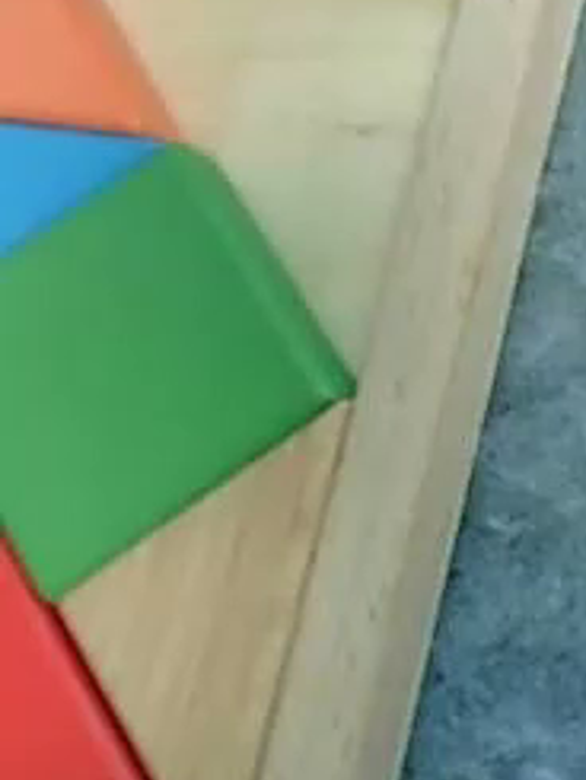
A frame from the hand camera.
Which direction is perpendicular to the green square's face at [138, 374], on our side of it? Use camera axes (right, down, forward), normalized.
x=-0.49, y=-0.23, z=-0.84
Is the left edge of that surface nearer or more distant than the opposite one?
More distant
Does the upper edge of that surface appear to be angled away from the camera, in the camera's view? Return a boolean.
True
